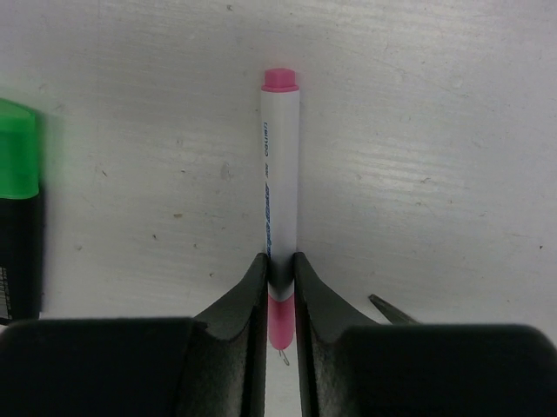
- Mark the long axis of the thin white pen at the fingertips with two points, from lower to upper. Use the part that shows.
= (280, 362) and (280, 68)
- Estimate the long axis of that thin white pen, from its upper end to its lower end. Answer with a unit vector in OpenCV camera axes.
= [0.00, 0.92, 0.40]
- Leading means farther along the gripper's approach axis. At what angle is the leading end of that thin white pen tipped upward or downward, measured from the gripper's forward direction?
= up by 64 degrees
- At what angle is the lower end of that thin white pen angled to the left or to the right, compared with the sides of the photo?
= 0 degrees
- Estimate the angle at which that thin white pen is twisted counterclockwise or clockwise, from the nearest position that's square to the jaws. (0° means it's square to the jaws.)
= 0 degrees
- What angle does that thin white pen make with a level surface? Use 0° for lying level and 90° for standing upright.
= 1 degree
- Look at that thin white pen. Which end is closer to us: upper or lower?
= upper
